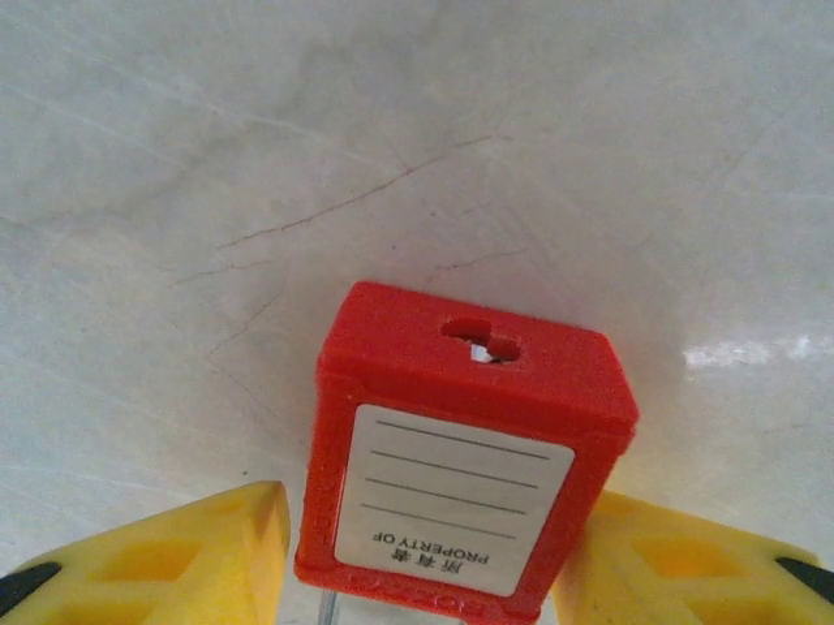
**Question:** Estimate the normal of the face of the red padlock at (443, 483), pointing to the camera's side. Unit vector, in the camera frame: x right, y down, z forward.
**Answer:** x=-0.11, y=0.43, z=-0.90

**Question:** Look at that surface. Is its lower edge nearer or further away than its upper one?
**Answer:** further away

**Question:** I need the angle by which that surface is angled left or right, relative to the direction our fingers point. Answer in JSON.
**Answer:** {"direction": "left", "degrees": 7}

